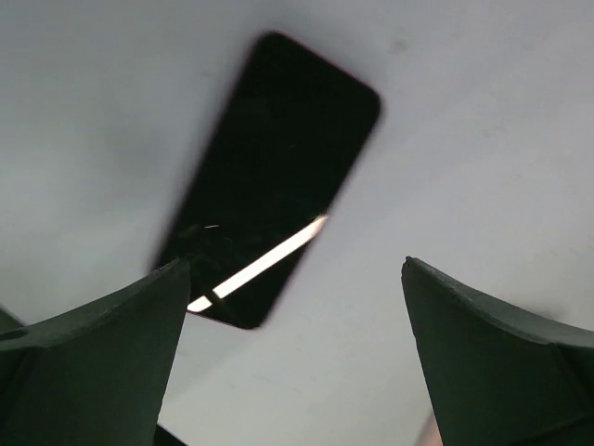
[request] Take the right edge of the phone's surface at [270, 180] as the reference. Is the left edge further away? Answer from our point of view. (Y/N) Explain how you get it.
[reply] Normal (right, down, forward): x=0.21, y=0.36, z=-0.91
Result: N
